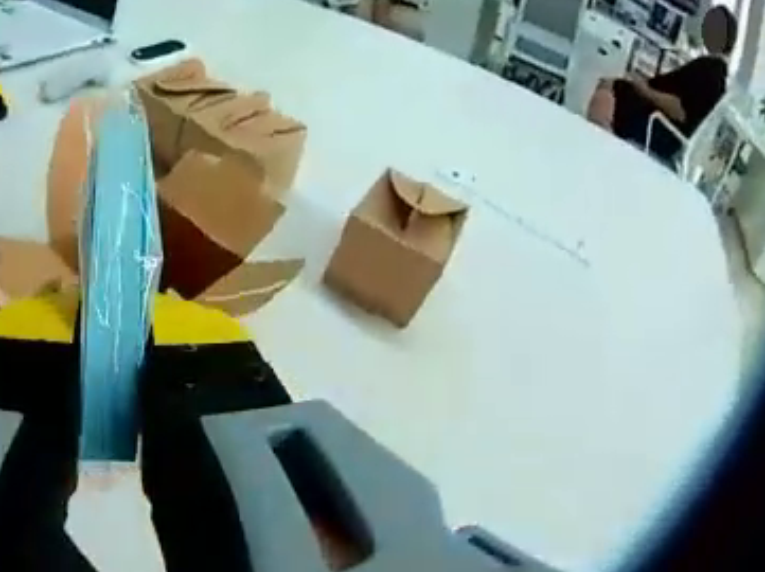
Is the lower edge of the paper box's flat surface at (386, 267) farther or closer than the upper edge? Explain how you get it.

Normal (right, down, forward): [-0.37, 0.57, -0.73]
Result: Farther

